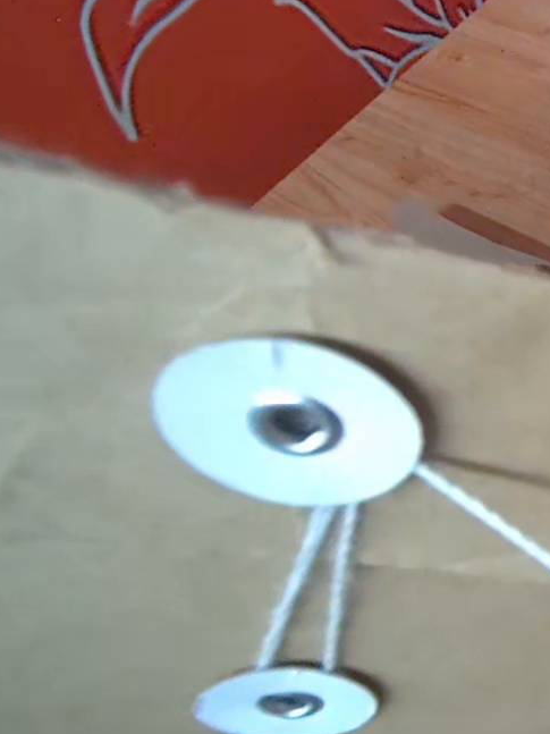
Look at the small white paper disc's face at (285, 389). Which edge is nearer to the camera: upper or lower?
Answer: Upper
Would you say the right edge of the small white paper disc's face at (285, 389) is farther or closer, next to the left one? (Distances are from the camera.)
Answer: Closer
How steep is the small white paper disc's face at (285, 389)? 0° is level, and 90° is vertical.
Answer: 77 deg
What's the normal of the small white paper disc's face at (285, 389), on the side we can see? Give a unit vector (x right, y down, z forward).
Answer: (-0.32, 0.69, -0.65)
